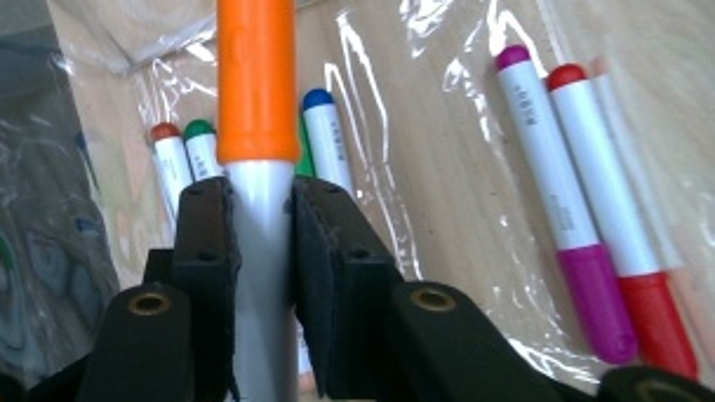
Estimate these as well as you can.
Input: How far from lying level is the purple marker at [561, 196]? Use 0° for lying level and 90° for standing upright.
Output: 2 degrees.
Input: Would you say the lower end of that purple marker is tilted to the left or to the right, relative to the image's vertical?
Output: Right.
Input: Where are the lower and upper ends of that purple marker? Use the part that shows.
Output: [621, 363] and [507, 46]
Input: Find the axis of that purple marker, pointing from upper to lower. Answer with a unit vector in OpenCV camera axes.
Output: x=0.25, y=0.96, z=-0.11
